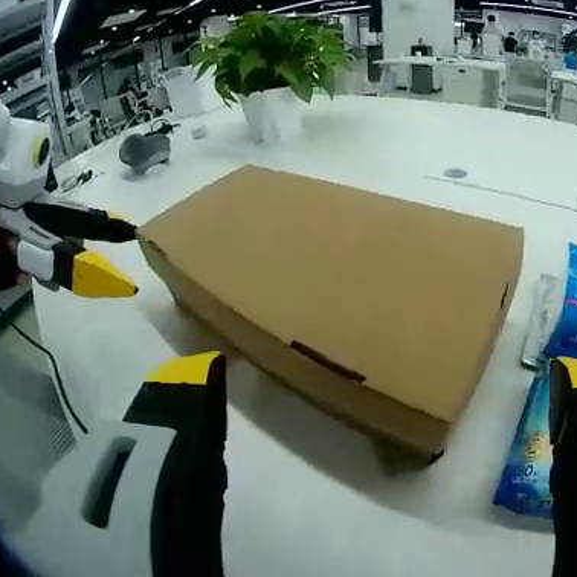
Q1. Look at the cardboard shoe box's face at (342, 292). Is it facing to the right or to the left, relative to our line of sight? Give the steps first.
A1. Normal (right, down, forward): (-0.23, -0.71, -0.67)
Result: Left

